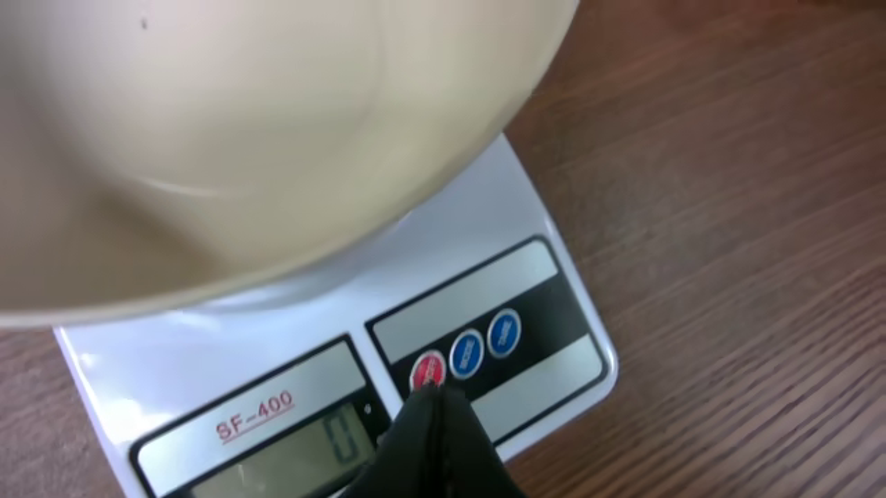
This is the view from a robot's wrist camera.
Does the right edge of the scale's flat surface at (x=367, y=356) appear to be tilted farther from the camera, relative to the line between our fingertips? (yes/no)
Yes
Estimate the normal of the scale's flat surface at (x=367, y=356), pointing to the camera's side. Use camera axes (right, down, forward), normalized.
x=0.21, y=-0.12, z=-0.97
